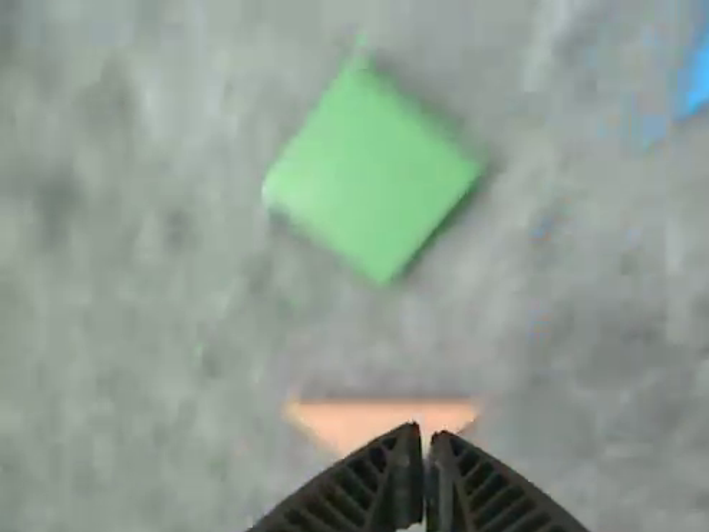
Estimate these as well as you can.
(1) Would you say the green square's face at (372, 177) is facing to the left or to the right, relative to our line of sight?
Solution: To the left.
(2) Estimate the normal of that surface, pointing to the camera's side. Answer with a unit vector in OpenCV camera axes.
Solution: (-0.19, 0.14, -0.97)
